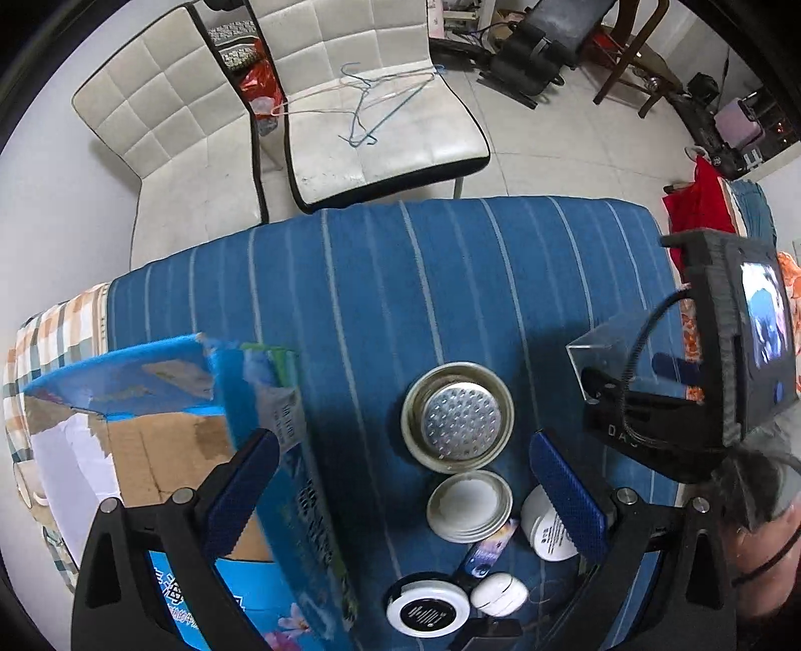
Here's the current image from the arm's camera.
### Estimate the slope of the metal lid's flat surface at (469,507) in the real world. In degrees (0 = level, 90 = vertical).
8°.

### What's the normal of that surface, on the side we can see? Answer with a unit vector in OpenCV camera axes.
[-0.11, -0.19, -0.98]

